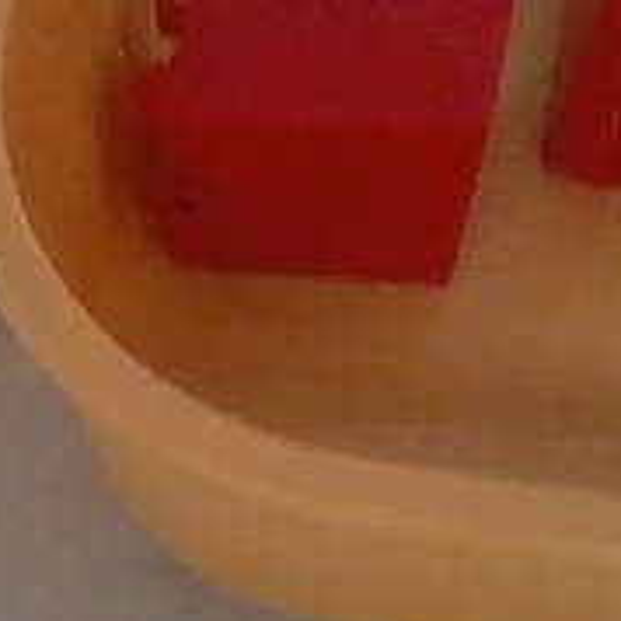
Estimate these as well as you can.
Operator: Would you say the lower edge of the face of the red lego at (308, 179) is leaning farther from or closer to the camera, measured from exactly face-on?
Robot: Farther
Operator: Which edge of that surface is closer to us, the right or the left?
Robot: Right
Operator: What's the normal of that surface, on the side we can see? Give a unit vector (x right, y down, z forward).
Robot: [-0.12, 0.81, -0.57]
